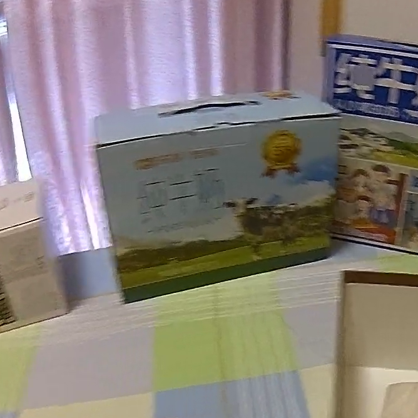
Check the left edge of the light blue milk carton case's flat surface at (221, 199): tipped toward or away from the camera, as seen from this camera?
Toward the camera.
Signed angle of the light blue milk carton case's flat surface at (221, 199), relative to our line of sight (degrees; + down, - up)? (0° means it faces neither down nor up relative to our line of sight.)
25
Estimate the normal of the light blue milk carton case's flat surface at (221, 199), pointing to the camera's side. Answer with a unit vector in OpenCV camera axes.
(0.24, 0.43, -0.87)
